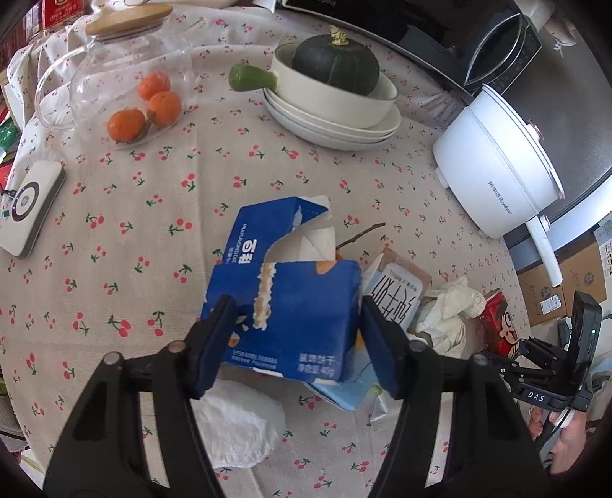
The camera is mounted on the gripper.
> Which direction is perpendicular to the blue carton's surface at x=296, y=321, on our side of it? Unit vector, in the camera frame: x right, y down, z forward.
[-0.38, -0.38, -0.85]
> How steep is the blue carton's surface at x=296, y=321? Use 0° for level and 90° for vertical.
43 deg.
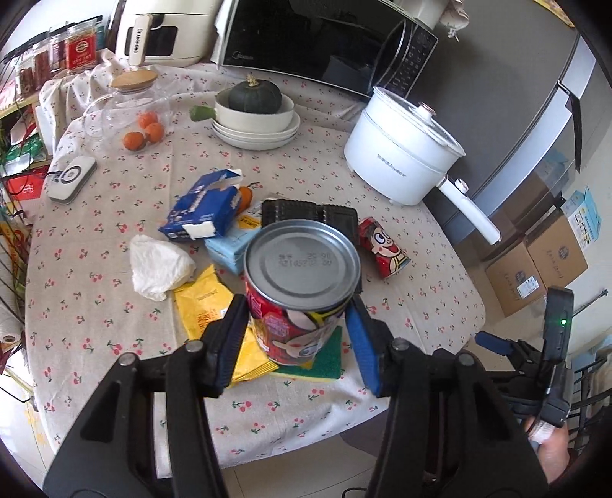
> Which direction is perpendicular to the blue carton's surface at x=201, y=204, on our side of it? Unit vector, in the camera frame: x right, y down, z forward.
[-0.27, -0.62, -0.73]
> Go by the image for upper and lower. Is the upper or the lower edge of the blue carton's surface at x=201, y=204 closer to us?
Lower.
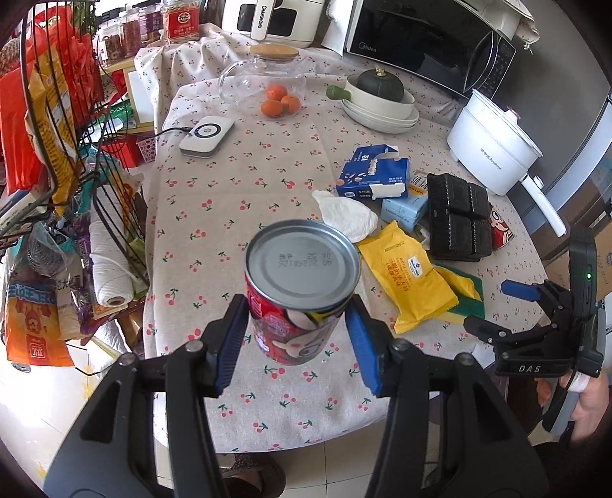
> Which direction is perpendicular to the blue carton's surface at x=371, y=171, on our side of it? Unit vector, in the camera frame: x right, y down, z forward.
[-0.39, -0.62, -0.68]
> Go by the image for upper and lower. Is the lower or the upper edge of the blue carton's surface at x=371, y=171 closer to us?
Lower.
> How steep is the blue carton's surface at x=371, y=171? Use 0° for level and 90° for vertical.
36 deg.
